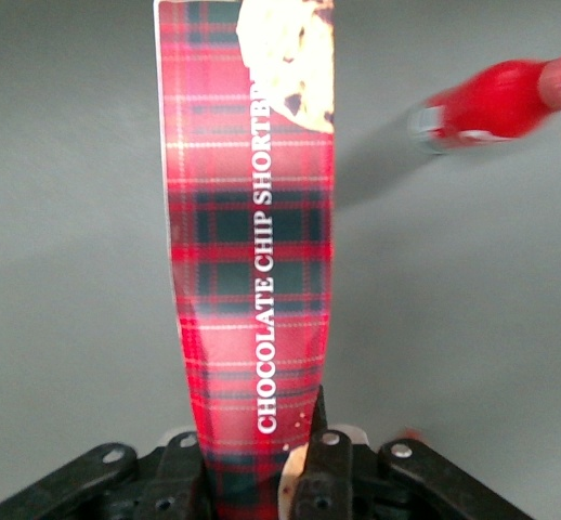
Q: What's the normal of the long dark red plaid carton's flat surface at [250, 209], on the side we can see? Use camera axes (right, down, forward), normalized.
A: x=-0.03, y=0.16, z=-0.99
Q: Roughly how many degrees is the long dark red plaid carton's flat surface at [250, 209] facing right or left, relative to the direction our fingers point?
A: 0°
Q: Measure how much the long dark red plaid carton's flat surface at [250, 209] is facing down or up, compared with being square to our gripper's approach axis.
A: down by 1°
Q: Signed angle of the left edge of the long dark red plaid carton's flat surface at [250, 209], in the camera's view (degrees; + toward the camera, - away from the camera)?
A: -6
